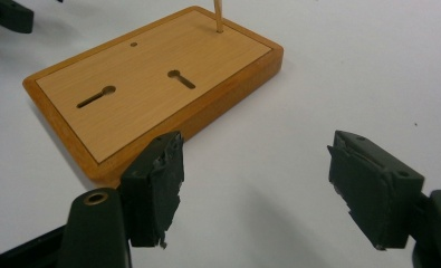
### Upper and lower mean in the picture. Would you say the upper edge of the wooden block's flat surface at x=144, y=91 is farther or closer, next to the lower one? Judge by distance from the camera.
Farther

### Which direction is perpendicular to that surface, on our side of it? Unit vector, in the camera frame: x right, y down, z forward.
(-0.05, -0.60, -0.79)

